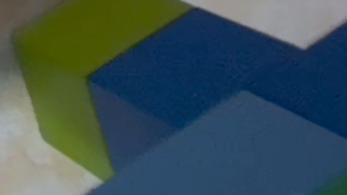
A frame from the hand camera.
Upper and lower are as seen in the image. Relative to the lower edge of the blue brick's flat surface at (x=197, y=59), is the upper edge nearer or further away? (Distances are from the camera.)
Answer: Further away
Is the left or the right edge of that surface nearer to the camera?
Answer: The right edge
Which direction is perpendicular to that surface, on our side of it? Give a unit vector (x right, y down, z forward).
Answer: (-0.18, -0.69, -0.71)
